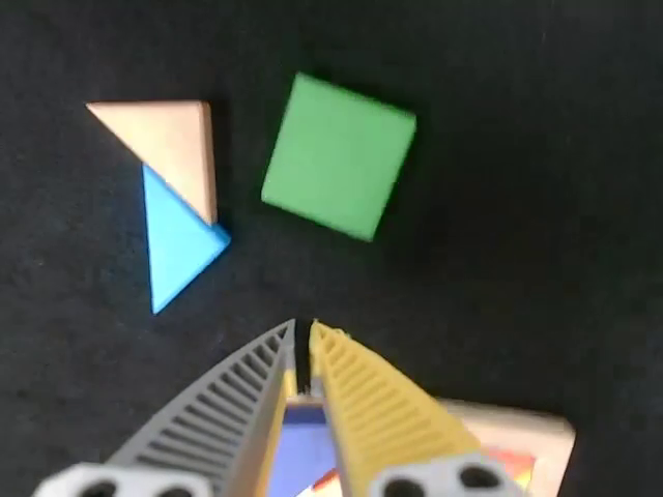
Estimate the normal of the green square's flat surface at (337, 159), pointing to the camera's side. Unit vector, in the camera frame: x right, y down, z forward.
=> (-0.07, 0.42, -0.90)
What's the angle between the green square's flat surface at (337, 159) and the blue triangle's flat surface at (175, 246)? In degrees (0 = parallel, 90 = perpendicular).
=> 2°
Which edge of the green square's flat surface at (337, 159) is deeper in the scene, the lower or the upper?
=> lower
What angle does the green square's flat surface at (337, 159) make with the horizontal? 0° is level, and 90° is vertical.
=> 3°
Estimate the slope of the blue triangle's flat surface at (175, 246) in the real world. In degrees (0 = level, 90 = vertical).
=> 1°
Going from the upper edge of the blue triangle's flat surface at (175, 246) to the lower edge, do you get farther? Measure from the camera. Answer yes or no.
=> yes
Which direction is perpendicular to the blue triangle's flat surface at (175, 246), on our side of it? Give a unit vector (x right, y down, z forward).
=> (-0.04, 0.40, -0.92)
